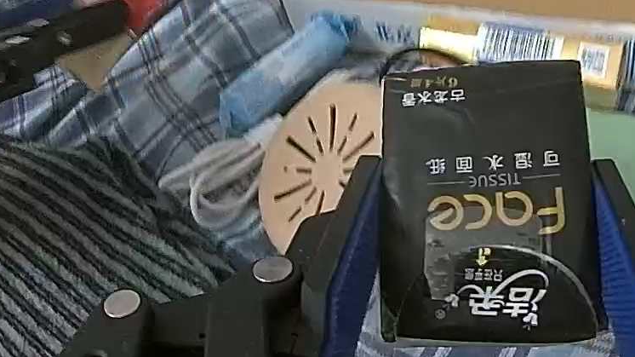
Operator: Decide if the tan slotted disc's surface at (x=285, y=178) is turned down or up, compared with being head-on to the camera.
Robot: up
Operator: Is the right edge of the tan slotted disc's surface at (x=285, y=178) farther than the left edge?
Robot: nope
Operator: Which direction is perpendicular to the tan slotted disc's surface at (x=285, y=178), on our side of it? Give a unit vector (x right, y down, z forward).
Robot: x=-0.59, y=-0.27, z=-0.76
